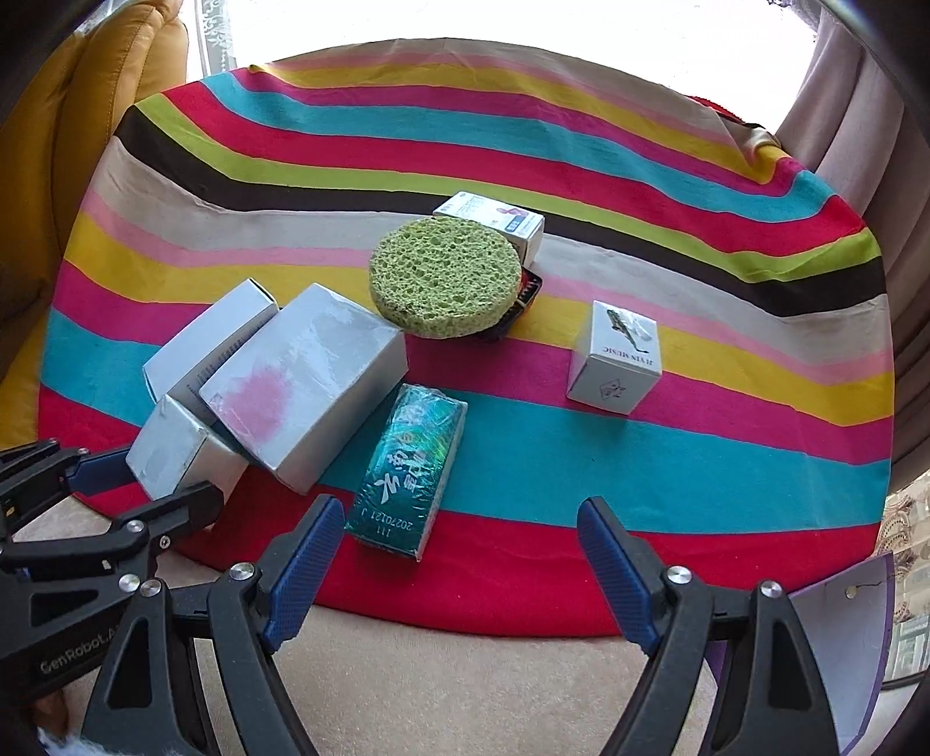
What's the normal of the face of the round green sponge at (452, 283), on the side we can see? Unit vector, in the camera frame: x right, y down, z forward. [0.05, -0.46, -0.89]
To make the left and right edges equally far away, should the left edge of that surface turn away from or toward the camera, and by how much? Turn it away from the camera by 2°.
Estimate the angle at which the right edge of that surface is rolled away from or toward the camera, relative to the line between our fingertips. Away from the camera by 2°.
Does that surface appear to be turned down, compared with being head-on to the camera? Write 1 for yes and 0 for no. 0
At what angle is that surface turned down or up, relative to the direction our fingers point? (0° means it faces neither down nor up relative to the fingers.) Up by 38°.
